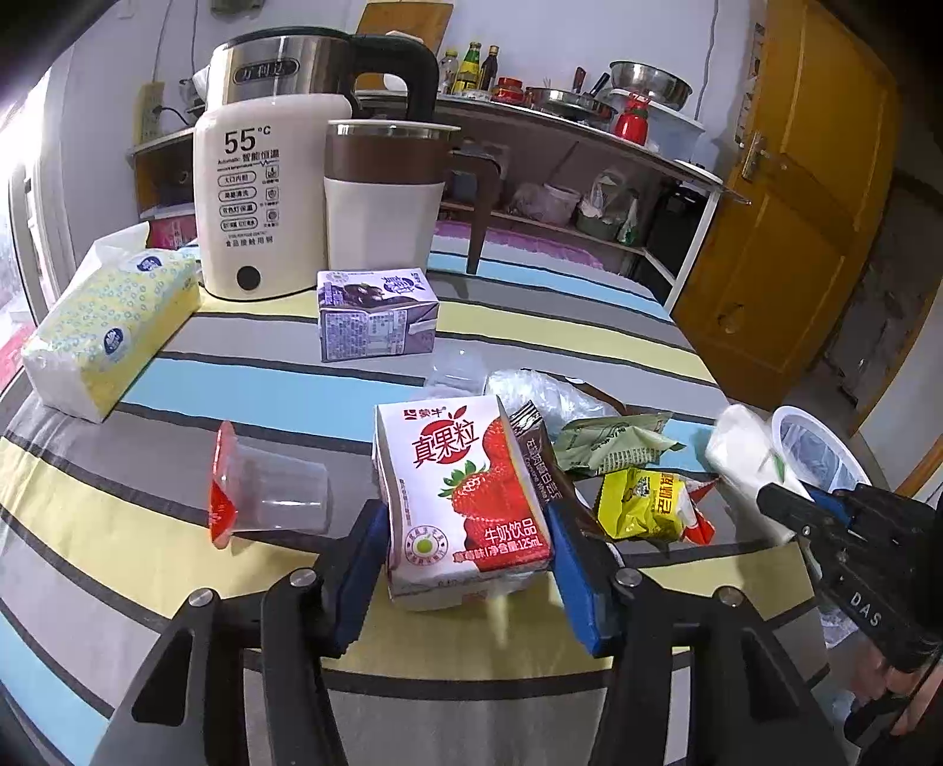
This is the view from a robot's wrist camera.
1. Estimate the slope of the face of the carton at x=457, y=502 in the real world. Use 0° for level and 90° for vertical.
8 degrees
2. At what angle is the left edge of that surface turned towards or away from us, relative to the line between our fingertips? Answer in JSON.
{"direction": "towards", "degrees": 4}
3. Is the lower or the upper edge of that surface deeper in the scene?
Upper
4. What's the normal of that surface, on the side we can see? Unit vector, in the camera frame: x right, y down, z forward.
(0.09, -0.67, -0.73)
